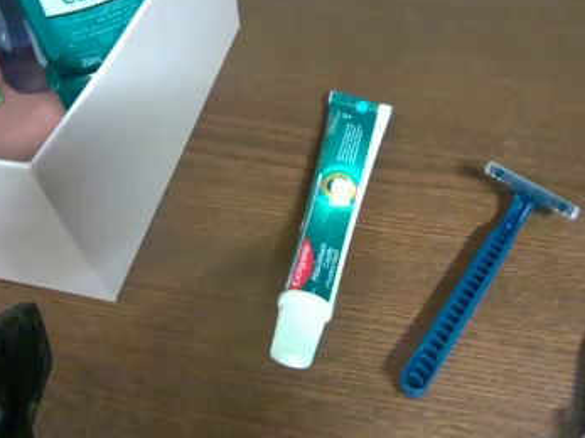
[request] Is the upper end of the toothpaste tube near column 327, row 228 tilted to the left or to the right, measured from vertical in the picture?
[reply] Right.
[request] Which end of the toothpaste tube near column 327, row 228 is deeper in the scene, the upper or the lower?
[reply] Upper.
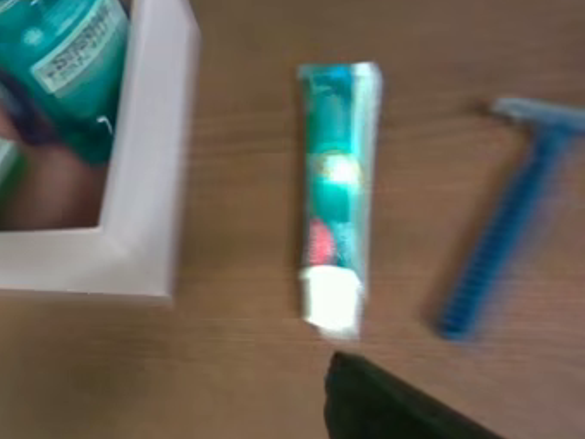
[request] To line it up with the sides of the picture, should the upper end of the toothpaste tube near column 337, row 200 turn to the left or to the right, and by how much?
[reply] Turn it 2 degrees left.
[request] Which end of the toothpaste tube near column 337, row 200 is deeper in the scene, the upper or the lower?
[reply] Upper.
